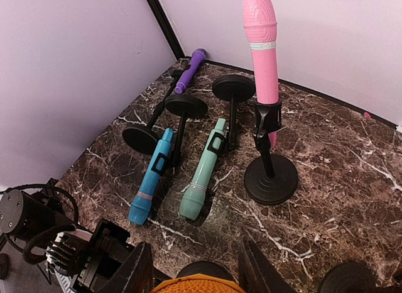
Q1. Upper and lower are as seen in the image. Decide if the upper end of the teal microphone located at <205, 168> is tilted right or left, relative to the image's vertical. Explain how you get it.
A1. Ends: upper <224, 119>; lower <184, 217>
Result: Right.

